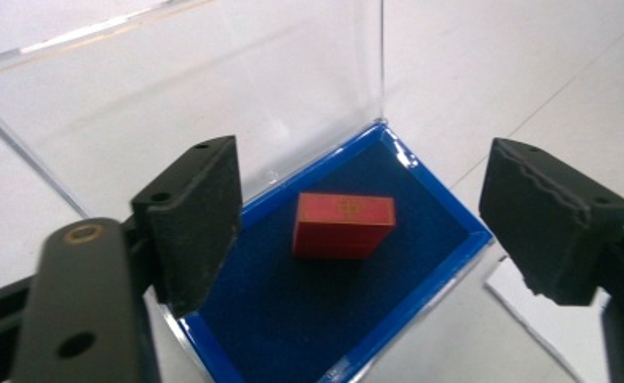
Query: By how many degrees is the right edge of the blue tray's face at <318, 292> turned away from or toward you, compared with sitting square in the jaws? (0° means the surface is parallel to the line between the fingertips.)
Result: Away by 9 degrees
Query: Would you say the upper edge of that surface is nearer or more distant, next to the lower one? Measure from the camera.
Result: More distant
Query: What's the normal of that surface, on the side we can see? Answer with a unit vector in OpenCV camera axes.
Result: (0.09, -0.44, -0.89)
